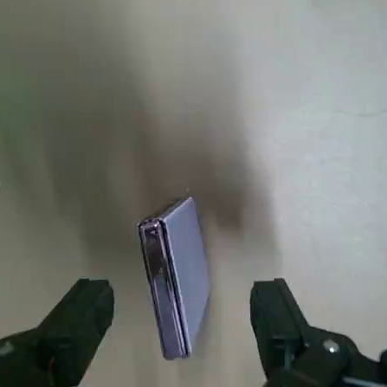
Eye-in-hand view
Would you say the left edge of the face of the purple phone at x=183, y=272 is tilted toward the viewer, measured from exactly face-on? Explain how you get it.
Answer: Normal (right, down, forward): [0.97, -0.16, -0.20]
Result: yes
